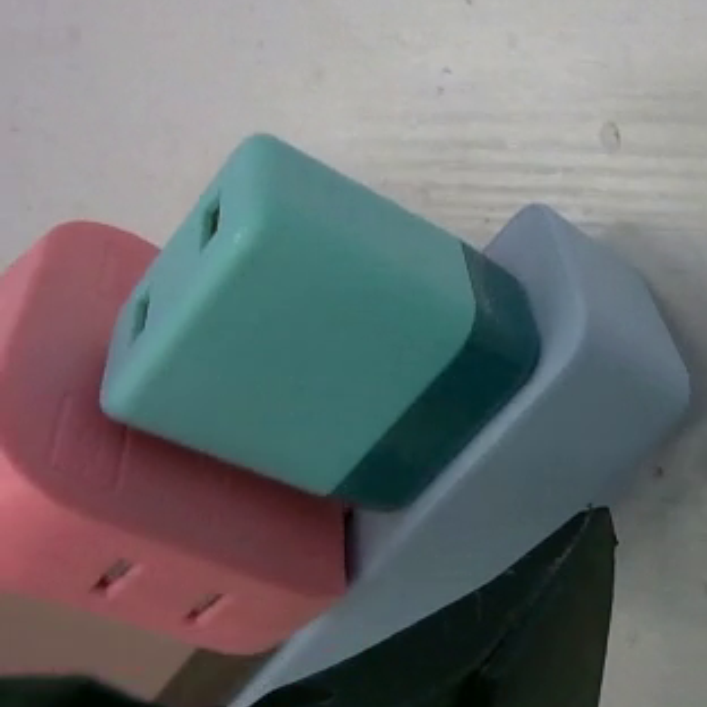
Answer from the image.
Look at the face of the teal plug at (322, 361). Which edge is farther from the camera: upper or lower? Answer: lower
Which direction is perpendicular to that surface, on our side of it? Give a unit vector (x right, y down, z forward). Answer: (0.09, 0.59, -0.80)
